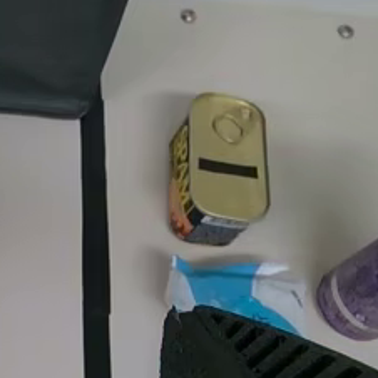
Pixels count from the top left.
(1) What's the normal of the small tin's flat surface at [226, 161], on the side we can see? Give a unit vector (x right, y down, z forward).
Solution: (0.31, -0.49, -0.81)
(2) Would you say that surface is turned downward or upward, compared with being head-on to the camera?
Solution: Up
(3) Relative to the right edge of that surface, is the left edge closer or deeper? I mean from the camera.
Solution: Closer
